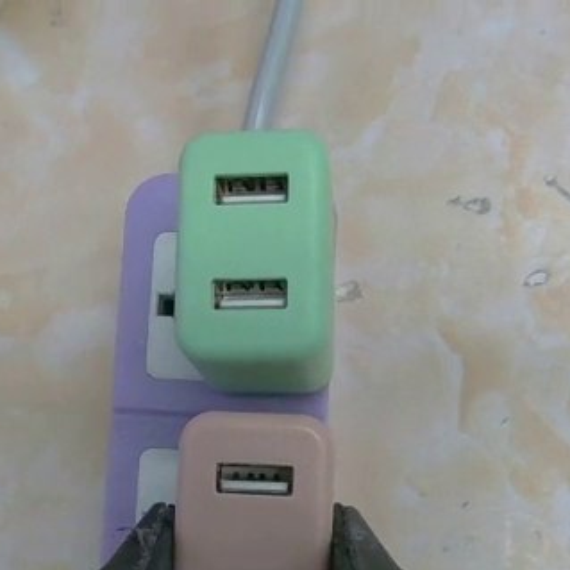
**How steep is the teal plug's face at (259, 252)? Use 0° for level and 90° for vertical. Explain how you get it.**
Normal (right, down, forward): x=0.03, y=-0.19, z=-0.98
Up: x=-0.16, y=-0.26, z=-0.95
Result: 12 degrees.

